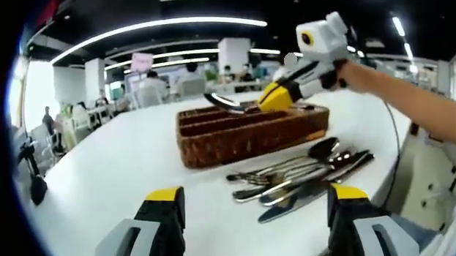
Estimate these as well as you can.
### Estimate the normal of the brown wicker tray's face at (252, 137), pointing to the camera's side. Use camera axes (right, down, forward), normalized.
(0.33, 0.21, -0.92)

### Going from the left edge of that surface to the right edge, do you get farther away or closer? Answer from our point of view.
Farther away.

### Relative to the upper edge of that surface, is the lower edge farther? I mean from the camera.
Yes.

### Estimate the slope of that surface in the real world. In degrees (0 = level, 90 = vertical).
87°.

